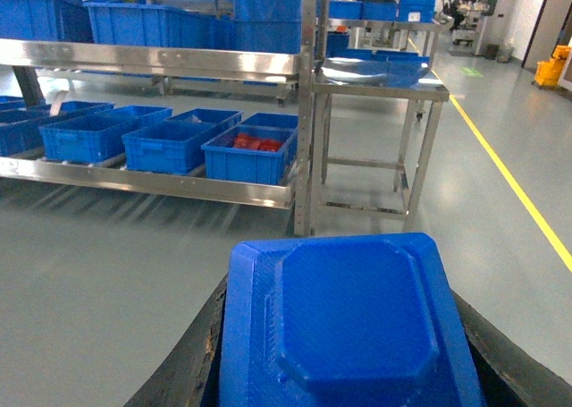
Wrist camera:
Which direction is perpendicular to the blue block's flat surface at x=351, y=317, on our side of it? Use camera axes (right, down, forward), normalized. x=0.02, y=-0.53, z=-0.85
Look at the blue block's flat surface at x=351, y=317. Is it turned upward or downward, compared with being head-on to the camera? Up
